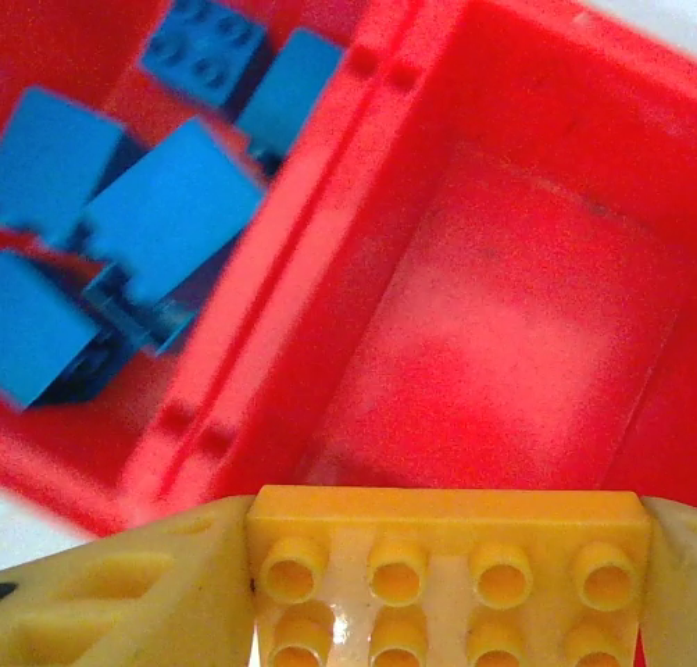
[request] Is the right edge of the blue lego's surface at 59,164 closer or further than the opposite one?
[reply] closer
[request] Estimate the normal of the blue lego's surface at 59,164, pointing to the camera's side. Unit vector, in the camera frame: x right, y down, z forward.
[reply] (-0.12, -0.04, -0.99)
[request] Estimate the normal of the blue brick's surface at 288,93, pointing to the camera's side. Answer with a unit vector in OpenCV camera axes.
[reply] (-0.18, -0.07, -0.98)
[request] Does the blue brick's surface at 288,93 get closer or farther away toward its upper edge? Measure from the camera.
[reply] farther away
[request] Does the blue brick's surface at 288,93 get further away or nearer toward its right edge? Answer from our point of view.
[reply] nearer
